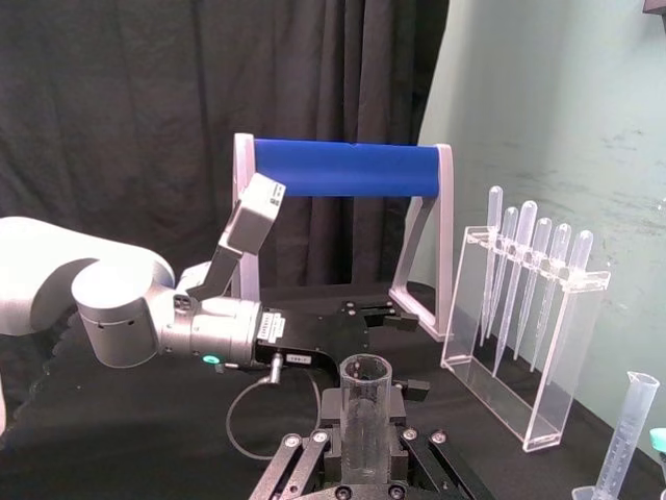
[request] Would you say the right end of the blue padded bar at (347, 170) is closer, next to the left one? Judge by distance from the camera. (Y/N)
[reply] N
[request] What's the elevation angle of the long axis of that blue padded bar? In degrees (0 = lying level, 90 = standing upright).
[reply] 2°.
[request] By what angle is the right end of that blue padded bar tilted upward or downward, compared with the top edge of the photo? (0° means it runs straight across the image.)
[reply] Down by 3°.
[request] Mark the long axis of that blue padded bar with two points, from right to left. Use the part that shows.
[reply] (440, 174) and (254, 166)
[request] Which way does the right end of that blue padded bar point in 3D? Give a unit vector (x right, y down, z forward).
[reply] [0.94, -0.03, 0.33]
